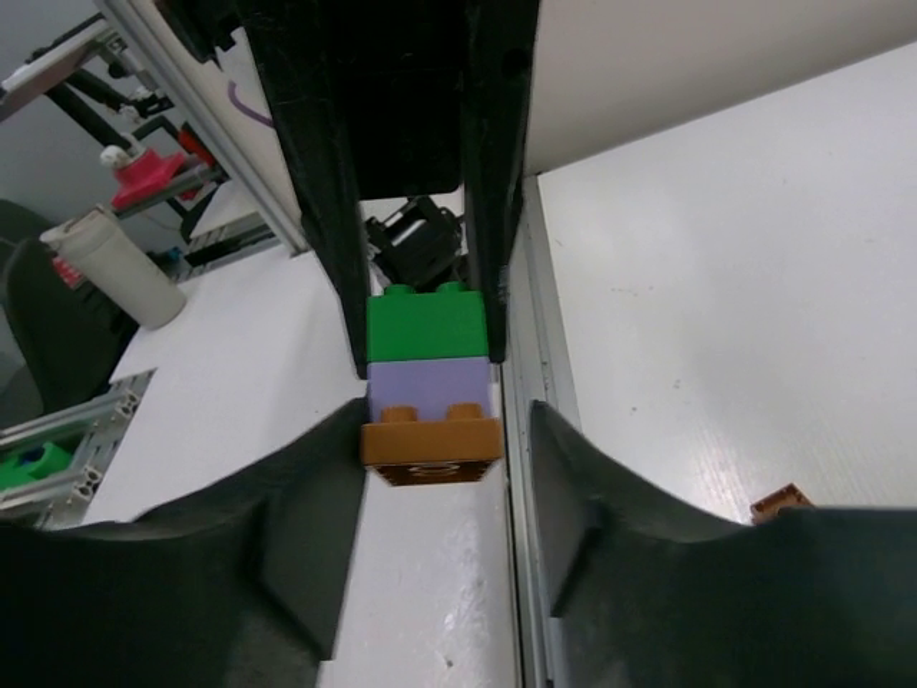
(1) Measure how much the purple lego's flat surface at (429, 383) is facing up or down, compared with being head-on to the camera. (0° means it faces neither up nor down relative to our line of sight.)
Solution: 22° up
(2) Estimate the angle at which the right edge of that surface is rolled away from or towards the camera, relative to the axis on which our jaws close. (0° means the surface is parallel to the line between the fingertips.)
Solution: 4° away
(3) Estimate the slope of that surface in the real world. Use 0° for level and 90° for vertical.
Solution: 31°
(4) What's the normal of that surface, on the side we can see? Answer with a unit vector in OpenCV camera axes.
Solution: (0.04, -0.44, -0.90)
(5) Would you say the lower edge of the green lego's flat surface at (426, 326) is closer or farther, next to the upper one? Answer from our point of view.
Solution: closer
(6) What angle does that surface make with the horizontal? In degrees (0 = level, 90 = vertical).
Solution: 31°
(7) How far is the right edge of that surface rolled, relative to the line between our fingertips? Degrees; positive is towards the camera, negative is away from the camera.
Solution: -2
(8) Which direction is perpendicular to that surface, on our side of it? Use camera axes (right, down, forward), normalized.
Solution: (0.01, -0.40, -0.92)
